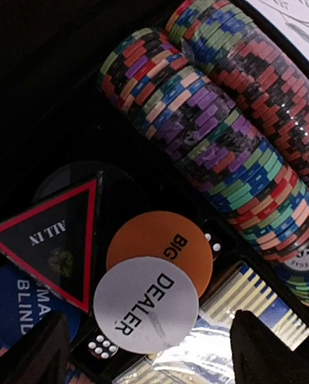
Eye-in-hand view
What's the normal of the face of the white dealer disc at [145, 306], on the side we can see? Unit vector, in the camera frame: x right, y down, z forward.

(0.00, -0.08, -1.00)

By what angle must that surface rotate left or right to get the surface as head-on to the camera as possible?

turn it right by 2 deg

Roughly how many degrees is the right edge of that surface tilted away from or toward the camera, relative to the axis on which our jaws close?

toward by 1 deg

